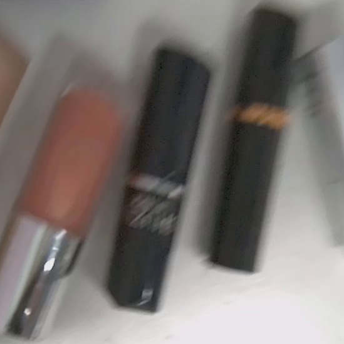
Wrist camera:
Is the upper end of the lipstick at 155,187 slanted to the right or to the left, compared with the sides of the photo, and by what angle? 11° right
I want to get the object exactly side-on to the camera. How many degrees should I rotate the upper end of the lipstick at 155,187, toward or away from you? 0°
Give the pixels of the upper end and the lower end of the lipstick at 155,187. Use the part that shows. 183,51 and 131,308
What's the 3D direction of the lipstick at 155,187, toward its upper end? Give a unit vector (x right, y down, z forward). (0.22, -0.97, 0.03)
